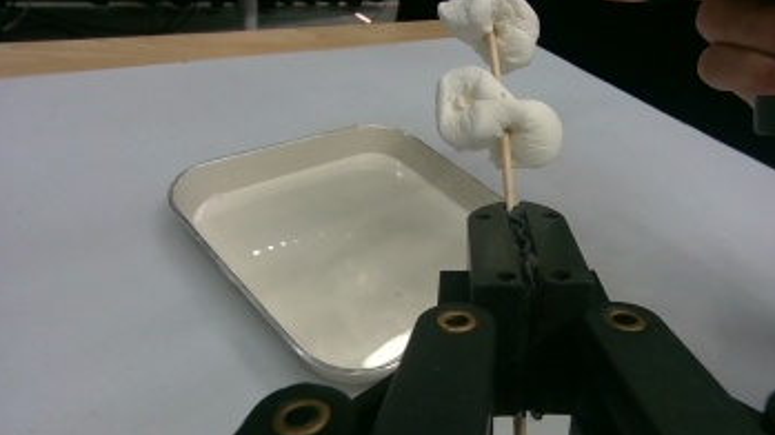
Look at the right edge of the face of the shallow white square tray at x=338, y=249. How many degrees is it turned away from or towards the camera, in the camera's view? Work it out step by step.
Normal (right, down, forward): [0.15, -0.77, -0.62]
Result: Away from the camera by 6 degrees

